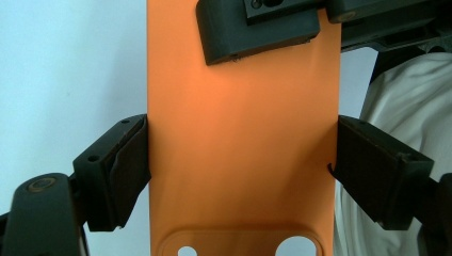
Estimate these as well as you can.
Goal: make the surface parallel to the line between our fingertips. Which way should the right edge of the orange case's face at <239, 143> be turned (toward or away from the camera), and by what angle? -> turn it toward the camera by 2°
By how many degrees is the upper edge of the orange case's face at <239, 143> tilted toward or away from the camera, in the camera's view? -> toward the camera by 8°
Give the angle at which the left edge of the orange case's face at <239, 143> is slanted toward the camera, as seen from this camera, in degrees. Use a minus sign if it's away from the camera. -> 5
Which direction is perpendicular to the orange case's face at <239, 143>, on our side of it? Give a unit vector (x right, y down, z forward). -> (0.03, 0.07, -1.00)
